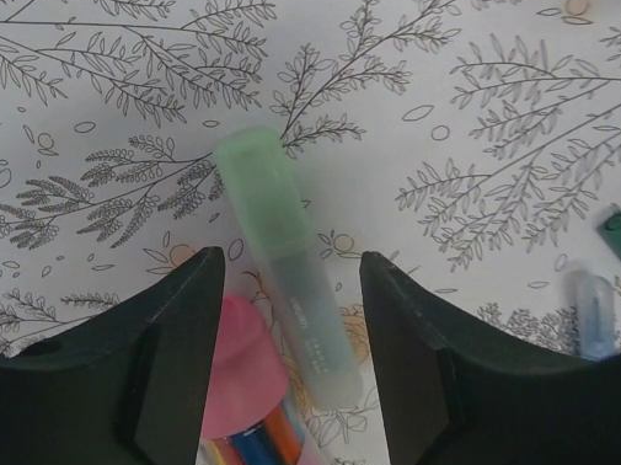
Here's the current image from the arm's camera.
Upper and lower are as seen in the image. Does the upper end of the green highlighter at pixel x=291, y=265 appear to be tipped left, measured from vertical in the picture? yes
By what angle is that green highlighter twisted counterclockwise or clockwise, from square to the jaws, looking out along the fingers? 22 degrees counterclockwise
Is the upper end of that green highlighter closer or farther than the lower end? closer
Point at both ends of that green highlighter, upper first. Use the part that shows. x=242, y=131 and x=344, y=407
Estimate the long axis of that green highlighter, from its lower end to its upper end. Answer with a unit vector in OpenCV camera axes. x=-0.31, y=-0.88, z=-0.36
